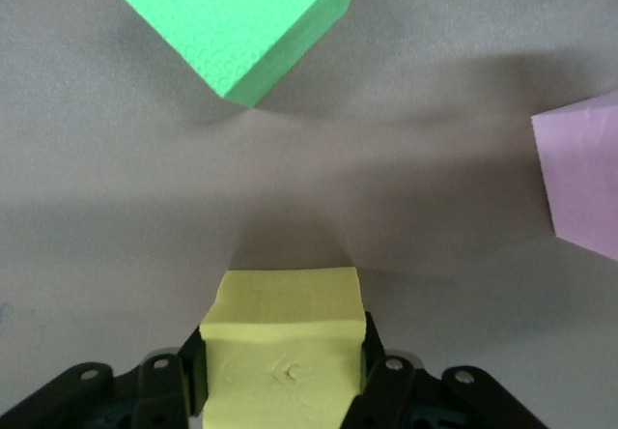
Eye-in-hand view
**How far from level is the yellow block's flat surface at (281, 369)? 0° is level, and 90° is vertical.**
5°

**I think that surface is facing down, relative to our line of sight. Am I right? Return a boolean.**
True

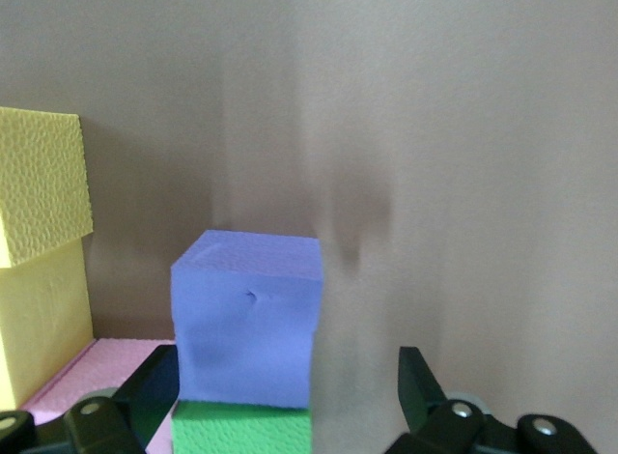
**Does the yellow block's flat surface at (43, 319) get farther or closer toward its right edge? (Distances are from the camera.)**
Farther

